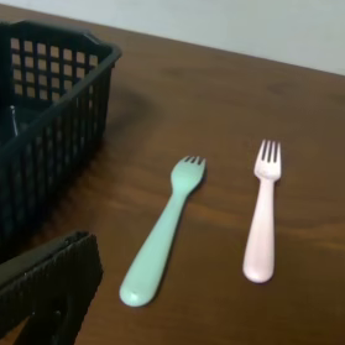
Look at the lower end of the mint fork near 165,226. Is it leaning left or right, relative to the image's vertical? left
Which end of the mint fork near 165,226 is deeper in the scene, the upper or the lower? upper
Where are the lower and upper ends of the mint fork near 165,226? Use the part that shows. 131,306 and 195,155
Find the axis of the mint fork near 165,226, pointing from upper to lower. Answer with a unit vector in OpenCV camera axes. (-0.29, 0.62, -0.73)
